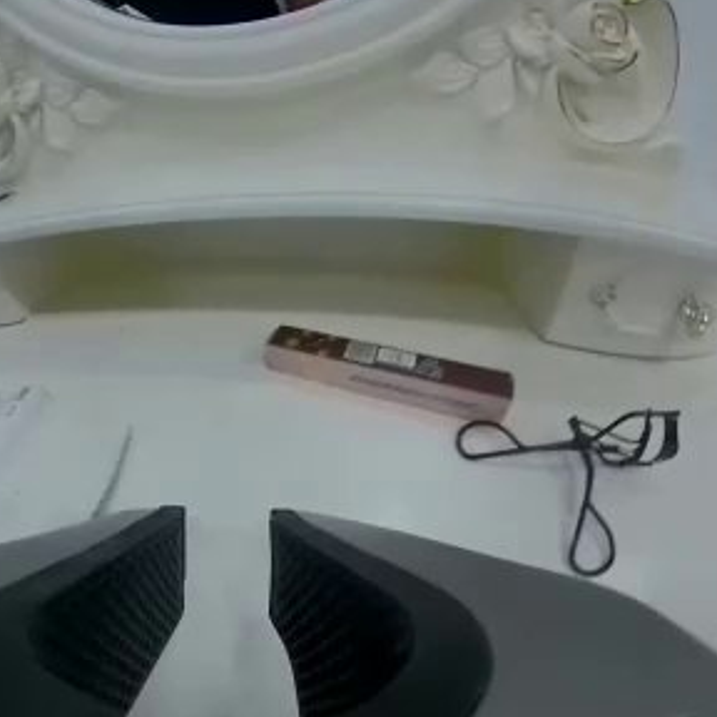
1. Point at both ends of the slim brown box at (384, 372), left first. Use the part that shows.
(265, 343) and (512, 403)
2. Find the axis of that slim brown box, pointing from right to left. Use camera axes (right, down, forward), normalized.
(-0.96, -0.23, 0.14)
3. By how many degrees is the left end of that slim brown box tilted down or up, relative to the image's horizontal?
Up by 14°.
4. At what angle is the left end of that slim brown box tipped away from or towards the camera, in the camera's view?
Away by 4°.
